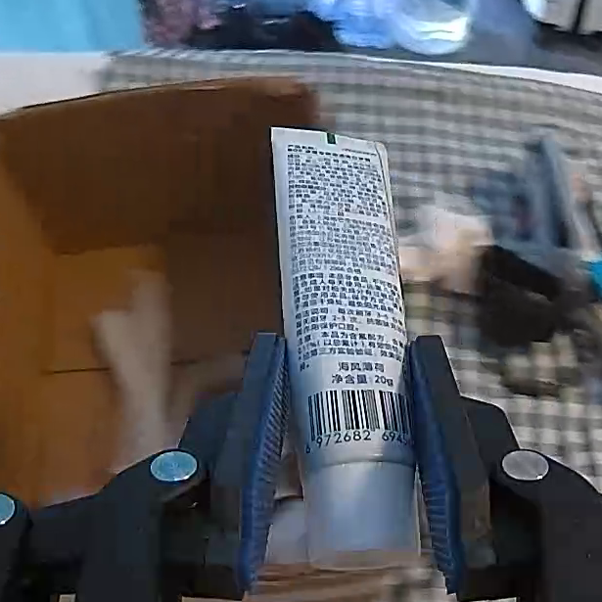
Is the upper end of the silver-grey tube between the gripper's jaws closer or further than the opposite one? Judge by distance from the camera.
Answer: further
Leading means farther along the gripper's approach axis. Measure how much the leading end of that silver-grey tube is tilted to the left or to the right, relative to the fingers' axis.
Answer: to the left by 5 deg
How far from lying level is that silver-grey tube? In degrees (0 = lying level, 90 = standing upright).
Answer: 3 deg
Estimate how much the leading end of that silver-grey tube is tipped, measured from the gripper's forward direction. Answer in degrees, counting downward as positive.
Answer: -37
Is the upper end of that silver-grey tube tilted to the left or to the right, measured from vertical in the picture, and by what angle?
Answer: to the left by 5 deg
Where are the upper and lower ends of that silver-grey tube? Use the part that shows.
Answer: (328,123) and (364,569)
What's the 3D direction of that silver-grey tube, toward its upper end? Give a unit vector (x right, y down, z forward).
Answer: (-0.03, -0.88, 0.47)
